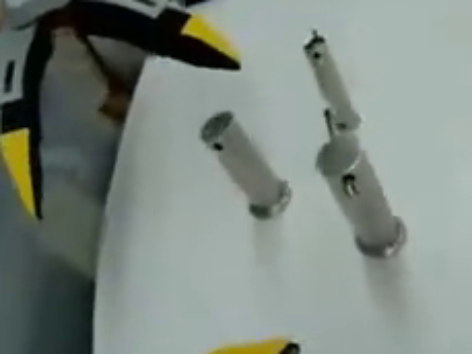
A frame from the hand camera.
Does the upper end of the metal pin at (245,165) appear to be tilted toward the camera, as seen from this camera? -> Yep.
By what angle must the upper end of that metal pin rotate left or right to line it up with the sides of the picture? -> Turn it right by 36°.
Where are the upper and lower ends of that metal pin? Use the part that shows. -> (212,117) and (281,211)
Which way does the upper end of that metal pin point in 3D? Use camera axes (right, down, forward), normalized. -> (-0.49, -0.60, -0.63)
